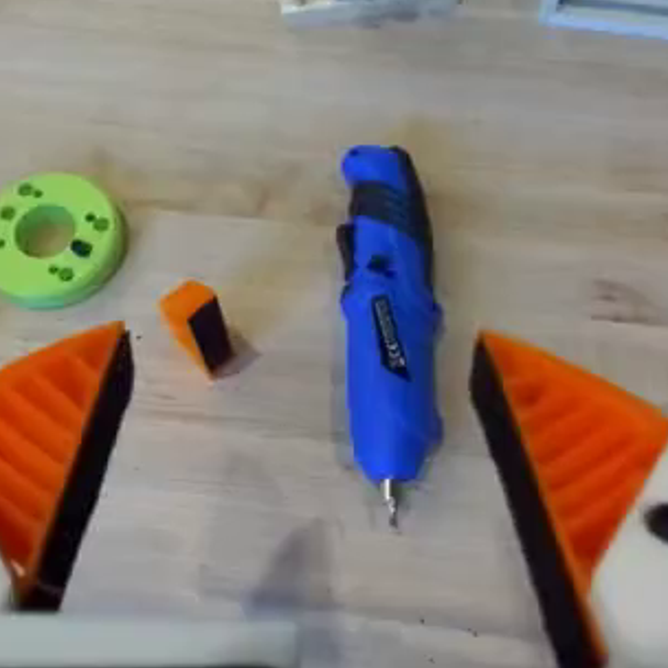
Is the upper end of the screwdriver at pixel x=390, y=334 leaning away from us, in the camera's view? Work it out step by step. Ends: upper x=386, y=144; lower x=393, y=526
Axis, lower to upper (right, down, forward): (0.01, -0.91, 0.41)
Result: yep
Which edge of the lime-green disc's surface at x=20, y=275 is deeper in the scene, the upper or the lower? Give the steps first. Normal (right, down, forward): (-0.01, -0.39, -0.92)
Result: upper
